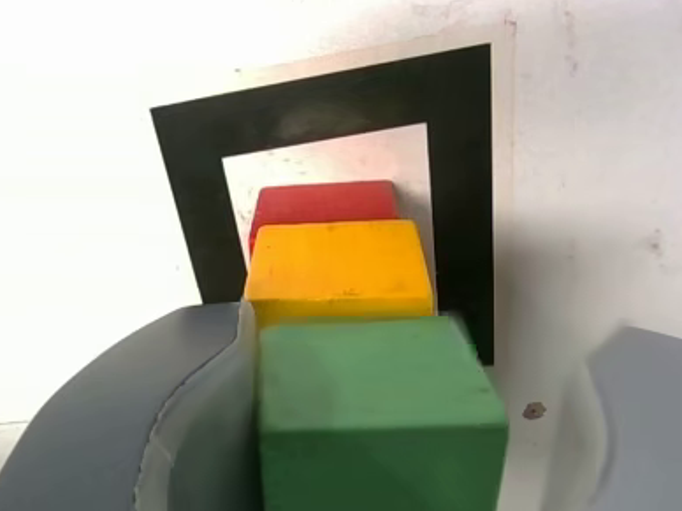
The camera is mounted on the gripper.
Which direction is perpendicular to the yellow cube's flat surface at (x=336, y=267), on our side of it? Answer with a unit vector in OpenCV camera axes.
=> [-0.02, -0.89, -0.45]
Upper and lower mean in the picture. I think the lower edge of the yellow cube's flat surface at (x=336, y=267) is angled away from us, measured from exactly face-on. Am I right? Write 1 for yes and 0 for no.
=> 0
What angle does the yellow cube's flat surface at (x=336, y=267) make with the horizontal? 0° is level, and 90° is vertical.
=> 88 degrees.
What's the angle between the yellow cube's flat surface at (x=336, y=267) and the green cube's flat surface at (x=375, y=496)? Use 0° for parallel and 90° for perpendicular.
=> 78 degrees.
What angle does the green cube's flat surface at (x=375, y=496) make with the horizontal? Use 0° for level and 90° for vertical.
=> 11 degrees.
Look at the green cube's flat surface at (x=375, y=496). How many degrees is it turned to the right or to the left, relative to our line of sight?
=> 6 degrees to the right.
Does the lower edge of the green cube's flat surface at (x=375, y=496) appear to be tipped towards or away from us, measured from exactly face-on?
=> Away from us.
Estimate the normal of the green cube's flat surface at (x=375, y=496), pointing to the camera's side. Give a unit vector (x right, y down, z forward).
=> [0.06, 0.26, -0.96]
